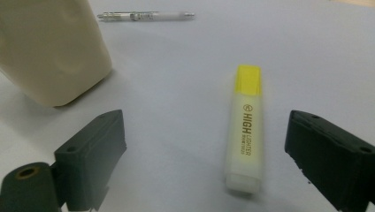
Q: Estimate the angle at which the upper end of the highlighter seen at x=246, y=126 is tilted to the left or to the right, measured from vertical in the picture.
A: 2° right
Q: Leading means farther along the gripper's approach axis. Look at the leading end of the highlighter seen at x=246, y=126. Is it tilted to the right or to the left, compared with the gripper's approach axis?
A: Right
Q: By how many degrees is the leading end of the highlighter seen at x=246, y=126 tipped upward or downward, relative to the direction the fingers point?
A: 34° up
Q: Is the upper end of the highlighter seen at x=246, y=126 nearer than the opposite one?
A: No
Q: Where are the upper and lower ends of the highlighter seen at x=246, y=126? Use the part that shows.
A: x=248, y=64 and x=243, y=192
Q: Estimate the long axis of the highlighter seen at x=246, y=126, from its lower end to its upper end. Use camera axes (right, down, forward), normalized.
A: [0.22, -0.76, 0.61]
